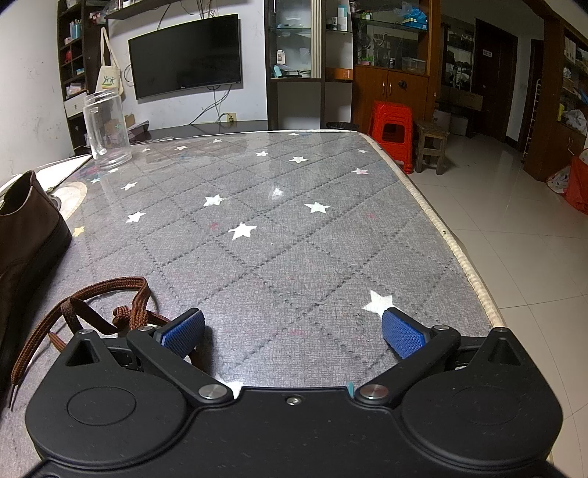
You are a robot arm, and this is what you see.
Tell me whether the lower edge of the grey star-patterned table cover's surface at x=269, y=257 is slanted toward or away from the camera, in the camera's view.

toward

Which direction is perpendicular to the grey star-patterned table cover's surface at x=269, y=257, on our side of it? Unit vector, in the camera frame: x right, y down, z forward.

x=0.00, y=-0.81, z=-0.59

